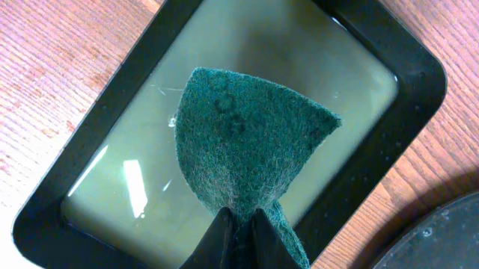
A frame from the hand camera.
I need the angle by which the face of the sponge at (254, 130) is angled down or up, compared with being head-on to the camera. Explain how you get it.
Normal (right, down, forward): x=0.05, y=-0.11, z=-0.99
Result: up by 7°
